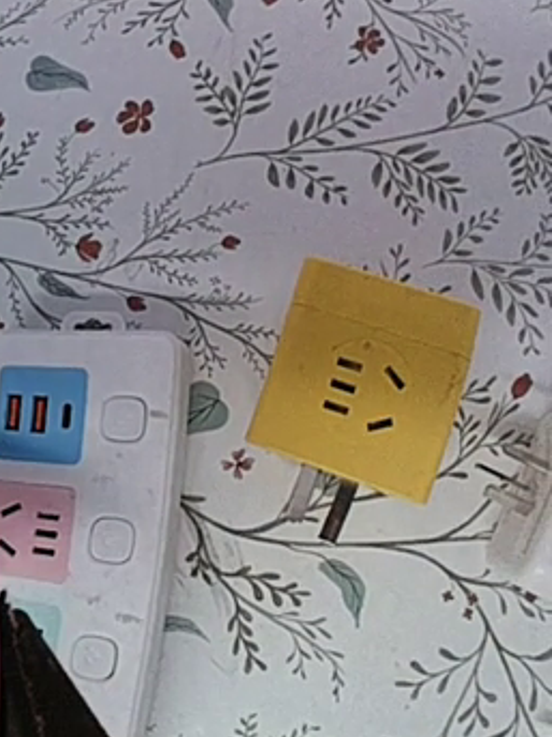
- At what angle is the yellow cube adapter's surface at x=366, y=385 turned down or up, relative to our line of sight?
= up by 6 degrees
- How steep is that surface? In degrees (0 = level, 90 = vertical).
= 1 degree
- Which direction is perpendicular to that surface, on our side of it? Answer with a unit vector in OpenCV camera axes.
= (-0.04, -0.13, -0.99)
